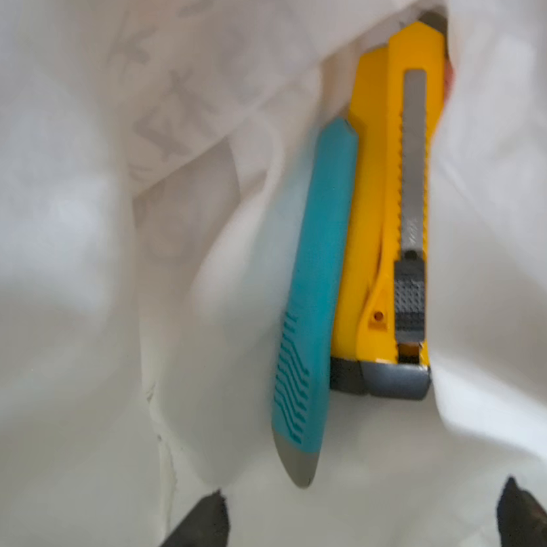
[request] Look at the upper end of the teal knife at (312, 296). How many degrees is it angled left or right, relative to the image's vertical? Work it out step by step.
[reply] Ends: upper (343, 118); lower (281, 484)
Result: 10 degrees right
